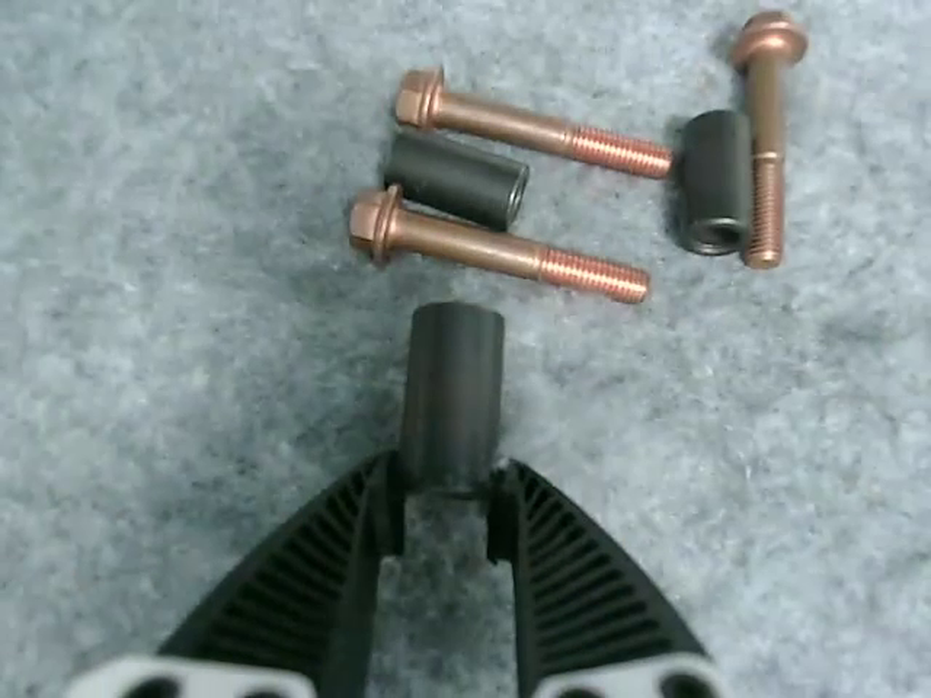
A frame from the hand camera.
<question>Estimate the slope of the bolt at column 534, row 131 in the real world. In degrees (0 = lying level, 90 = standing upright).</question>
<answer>4 degrees</answer>
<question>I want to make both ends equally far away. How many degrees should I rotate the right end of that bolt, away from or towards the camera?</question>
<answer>Turn it towards the camera by 1 degree</answer>
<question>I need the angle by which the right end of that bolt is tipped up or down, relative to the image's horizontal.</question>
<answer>Down by 15 degrees</answer>
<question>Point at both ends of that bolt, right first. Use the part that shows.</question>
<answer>column 670, row 166 and column 397, row 95</answer>
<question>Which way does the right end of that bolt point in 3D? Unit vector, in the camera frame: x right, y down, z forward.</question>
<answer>x=0.97, y=0.24, z=0.00</answer>
